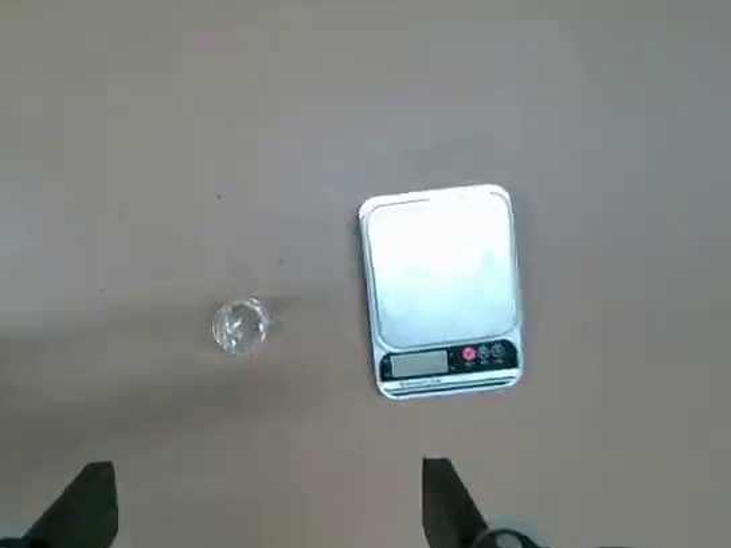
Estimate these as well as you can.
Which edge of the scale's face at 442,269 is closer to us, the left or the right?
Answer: left
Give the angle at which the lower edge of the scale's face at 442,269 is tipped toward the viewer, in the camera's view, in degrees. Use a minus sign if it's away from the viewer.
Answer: -5
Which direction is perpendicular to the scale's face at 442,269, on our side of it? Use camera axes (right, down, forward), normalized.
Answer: (0.10, 0.10, -0.99)
